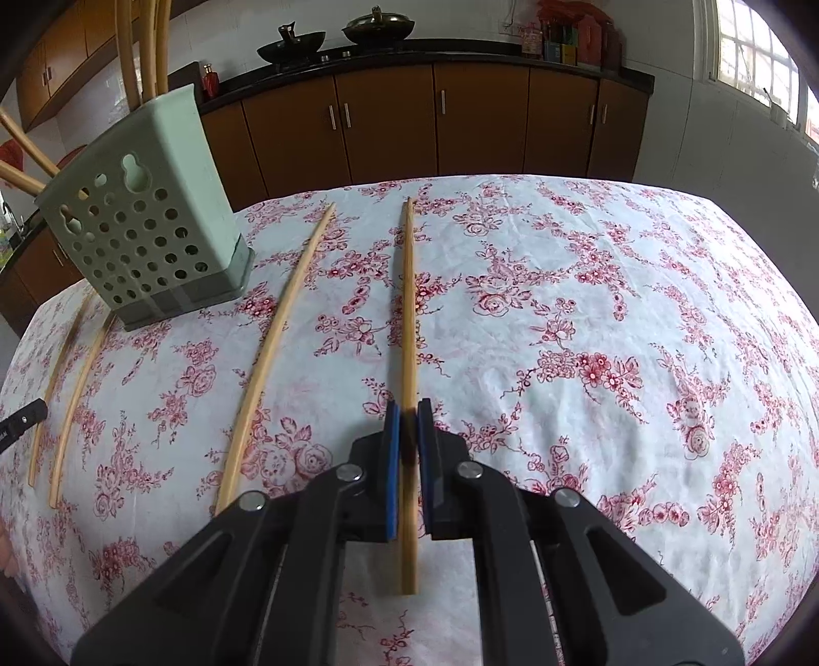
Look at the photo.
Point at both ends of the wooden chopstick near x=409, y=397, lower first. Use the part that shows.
x=409, y=594 and x=408, y=198

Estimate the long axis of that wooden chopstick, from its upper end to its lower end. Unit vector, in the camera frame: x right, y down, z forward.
(0.00, 0.78, -0.63)

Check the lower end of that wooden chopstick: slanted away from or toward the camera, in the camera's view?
toward the camera

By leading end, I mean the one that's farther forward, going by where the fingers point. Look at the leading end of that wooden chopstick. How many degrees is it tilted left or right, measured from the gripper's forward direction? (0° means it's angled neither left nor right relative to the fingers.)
0 degrees

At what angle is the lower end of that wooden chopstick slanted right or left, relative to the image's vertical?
0 degrees

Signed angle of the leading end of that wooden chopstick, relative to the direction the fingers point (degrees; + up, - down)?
36

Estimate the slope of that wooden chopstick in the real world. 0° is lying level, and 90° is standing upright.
1 degree

